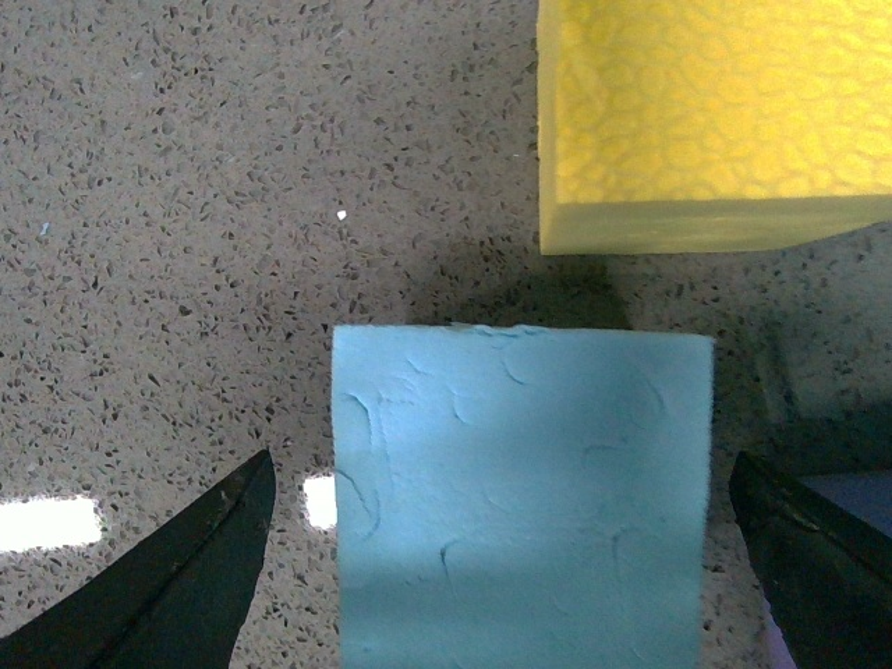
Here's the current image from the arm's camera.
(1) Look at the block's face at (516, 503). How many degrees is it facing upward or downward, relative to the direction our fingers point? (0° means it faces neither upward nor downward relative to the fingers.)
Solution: up by 28 degrees
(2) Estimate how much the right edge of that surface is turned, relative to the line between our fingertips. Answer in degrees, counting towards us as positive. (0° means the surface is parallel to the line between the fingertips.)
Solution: 7
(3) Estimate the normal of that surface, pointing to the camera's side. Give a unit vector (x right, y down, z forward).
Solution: (-0.12, 0.02, -0.99)
